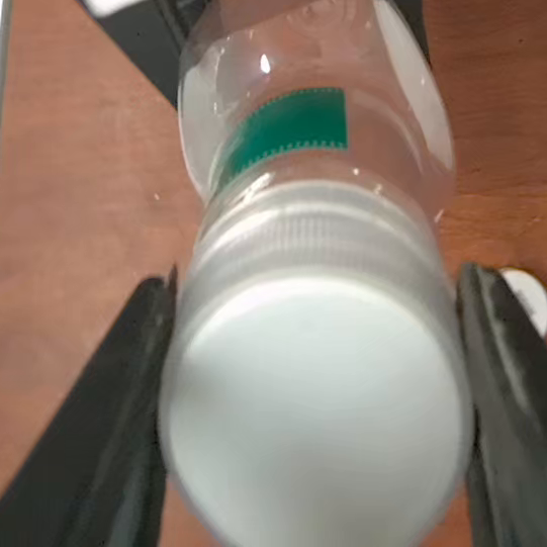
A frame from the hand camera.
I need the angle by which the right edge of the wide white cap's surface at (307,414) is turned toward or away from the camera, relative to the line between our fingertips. 1° toward the camera
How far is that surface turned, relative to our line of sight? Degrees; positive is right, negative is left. -3
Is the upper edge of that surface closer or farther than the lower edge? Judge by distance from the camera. closer
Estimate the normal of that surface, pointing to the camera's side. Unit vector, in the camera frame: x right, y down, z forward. (-0.08, 0.48, -0.87)
